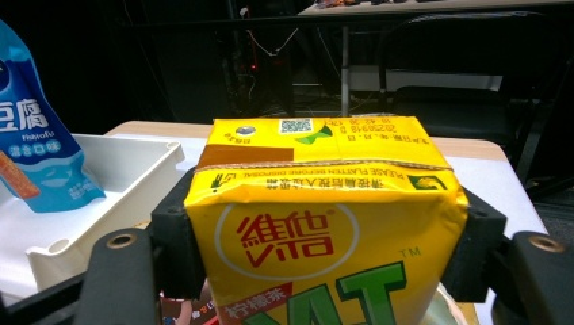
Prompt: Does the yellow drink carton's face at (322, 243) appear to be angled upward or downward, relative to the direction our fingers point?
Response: downward

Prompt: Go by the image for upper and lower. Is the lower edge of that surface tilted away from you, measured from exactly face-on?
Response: yes

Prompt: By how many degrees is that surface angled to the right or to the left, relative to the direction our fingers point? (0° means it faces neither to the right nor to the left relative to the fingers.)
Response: to the left by 1°

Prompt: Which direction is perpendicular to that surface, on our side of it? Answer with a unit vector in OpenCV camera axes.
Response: [0.00, 0.47, -0.88]

